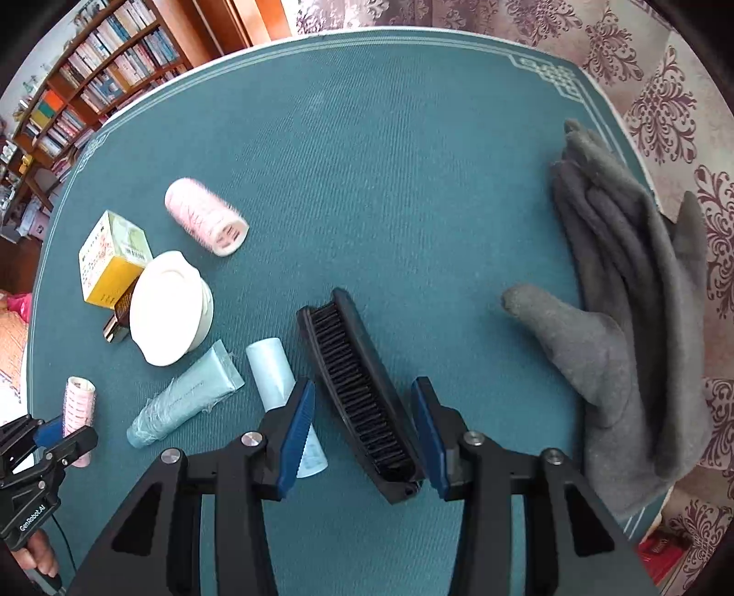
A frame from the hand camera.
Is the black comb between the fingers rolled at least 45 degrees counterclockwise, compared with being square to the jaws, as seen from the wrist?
no

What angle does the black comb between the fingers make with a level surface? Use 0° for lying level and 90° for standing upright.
2 degrees

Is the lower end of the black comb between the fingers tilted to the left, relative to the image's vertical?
no

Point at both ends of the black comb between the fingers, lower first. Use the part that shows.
(410, 497) and (318, 294)

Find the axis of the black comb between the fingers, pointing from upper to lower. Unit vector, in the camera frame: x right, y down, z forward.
x=0.41, y=0.87, z=-0.27

